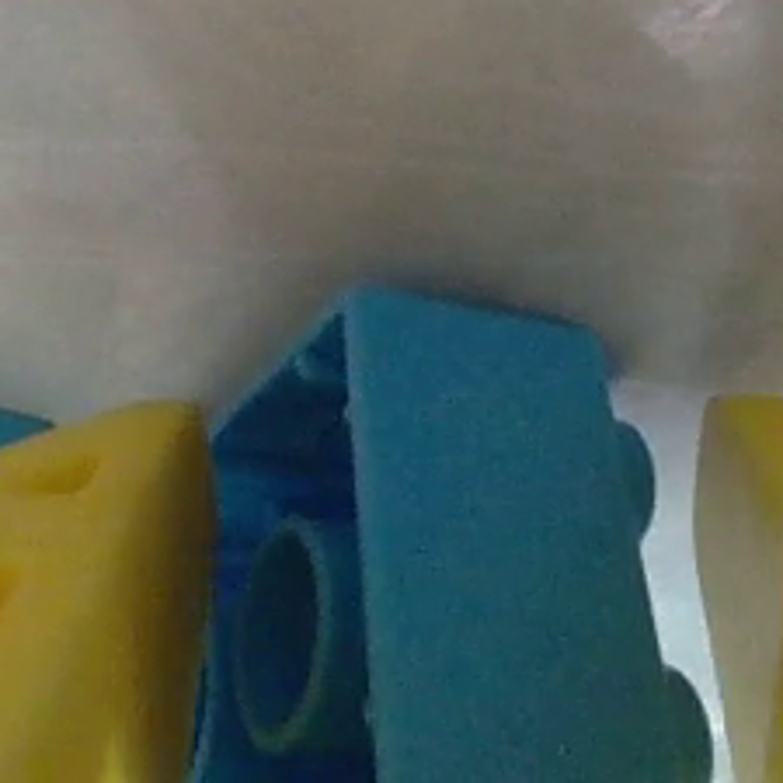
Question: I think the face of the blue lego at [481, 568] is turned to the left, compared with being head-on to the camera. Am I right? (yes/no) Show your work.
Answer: Normal (right, down, forward): x=0.33, y=-0.53, z=-0.78
Result: No.

